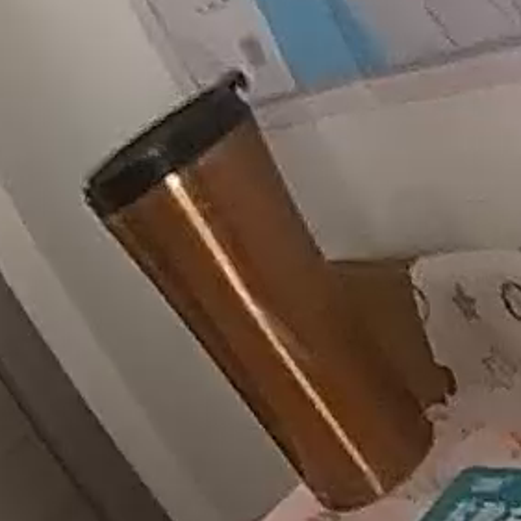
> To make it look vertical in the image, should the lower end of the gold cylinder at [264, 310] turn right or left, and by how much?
turn it 31° left
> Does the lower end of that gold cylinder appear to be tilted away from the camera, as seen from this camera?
yes
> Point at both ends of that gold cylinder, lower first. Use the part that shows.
[382, 494] and [155, 121]
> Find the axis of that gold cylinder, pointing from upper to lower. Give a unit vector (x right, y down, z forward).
x=0.50, y=0.81, z=0.29
